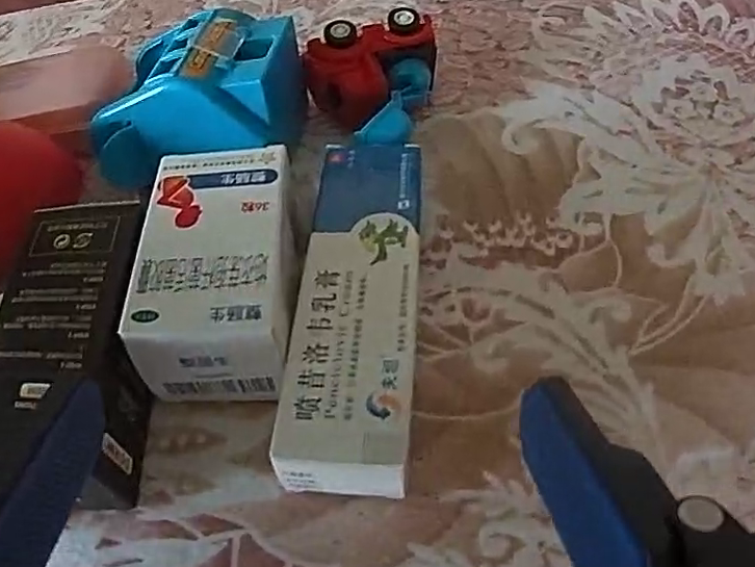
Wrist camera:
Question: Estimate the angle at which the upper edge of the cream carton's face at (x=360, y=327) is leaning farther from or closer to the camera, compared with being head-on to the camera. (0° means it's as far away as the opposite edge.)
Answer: farther from the camera by 32 degrees

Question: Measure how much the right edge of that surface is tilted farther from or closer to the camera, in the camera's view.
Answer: closer to the camera by 6 degrees

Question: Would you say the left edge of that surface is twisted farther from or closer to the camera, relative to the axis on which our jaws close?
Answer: farther from the camera

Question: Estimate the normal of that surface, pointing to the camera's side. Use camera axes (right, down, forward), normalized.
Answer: x=-0.07, y=-0.58, z=-0.81

